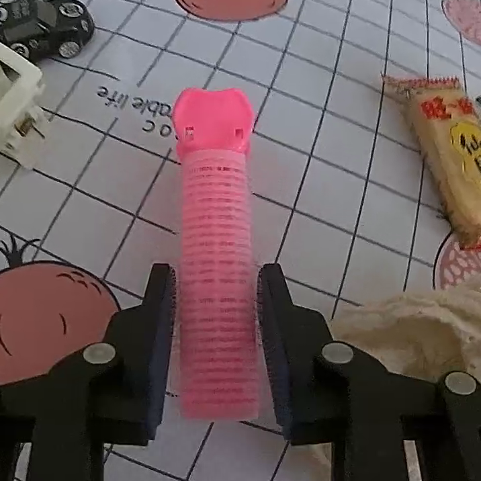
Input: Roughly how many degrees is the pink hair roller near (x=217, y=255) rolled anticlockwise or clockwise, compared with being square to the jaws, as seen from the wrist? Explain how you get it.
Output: Ends: upper (x=211, y=87); lower (x=222, y=421)
Axis, lower to upper (right, down, forward): [-0.05, -0.97, 0.23]
Fingers: [-0.08, -0.42, 0.90]
Result: 2 degrees anticlockwise
